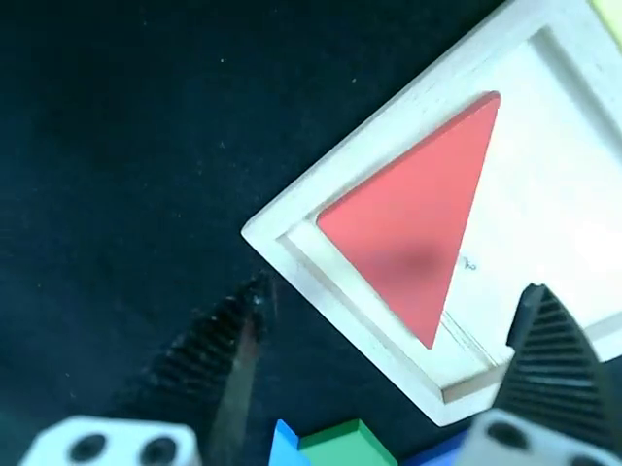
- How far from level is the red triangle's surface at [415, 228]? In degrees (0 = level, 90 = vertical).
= 1°
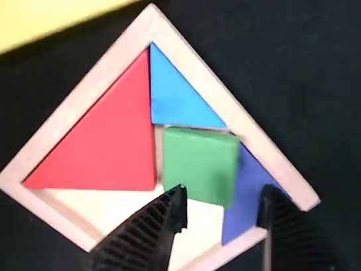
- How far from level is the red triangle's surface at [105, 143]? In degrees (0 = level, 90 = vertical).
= 1°
